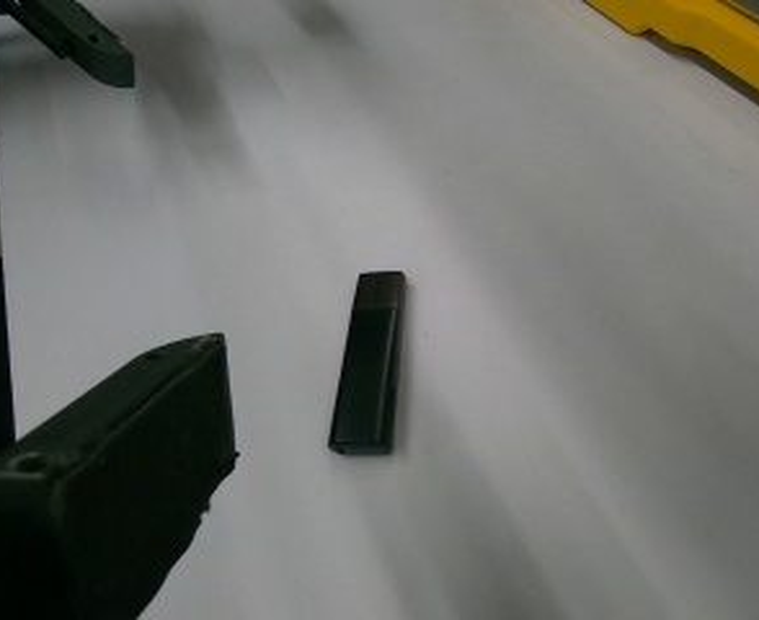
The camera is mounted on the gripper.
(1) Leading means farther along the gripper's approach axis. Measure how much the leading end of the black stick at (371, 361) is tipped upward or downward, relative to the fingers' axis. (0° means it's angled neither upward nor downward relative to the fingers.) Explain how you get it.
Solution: Ends: upper (383, 269); lower (358, 455)
Axis, lower to upper (right, down, forward): (0.11, -0.83, 0.55)
Fingers: (0.11, -0.31, 0.94)
Result: up by 38°
